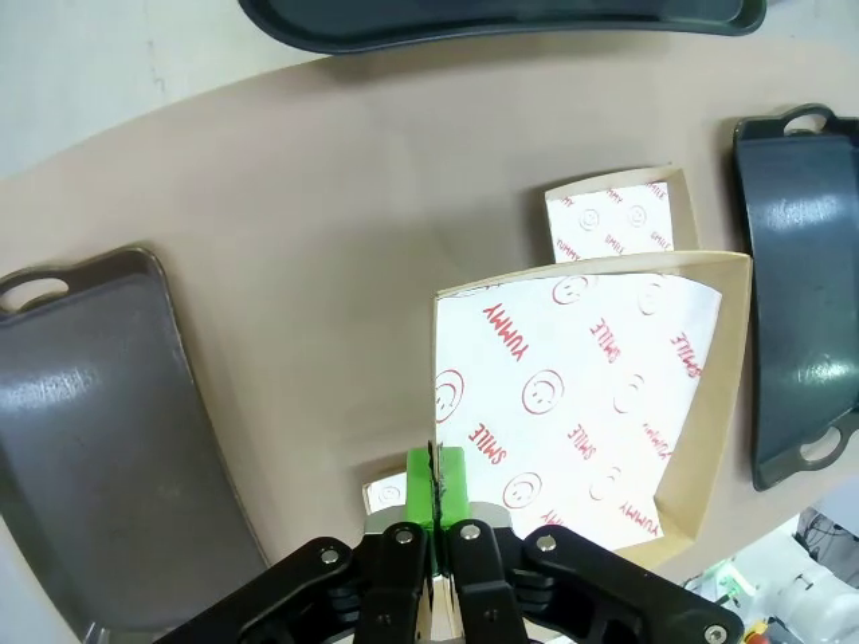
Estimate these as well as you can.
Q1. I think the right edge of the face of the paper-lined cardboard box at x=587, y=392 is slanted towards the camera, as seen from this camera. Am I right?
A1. No

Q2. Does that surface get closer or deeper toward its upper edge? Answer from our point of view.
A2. Closer

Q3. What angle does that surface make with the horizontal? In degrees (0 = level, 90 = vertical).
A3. 11 degrees

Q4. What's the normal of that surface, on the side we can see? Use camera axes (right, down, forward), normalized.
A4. (0.28, 0.24, -0.93)

